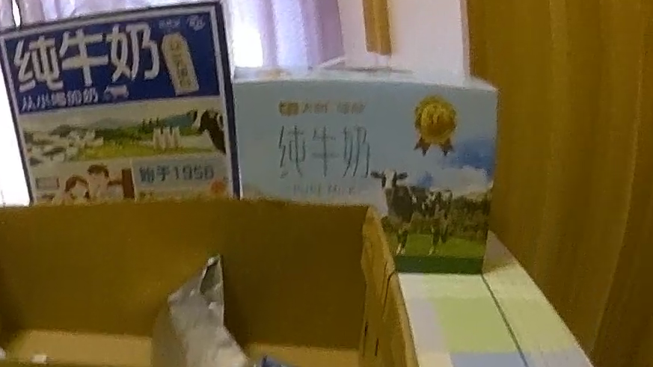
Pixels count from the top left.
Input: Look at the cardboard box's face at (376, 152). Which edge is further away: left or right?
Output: The right edge.
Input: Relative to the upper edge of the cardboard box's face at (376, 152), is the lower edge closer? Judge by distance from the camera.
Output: No.
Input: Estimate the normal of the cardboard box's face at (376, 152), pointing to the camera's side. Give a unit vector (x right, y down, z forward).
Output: [0.11, 0.29, -0.95]
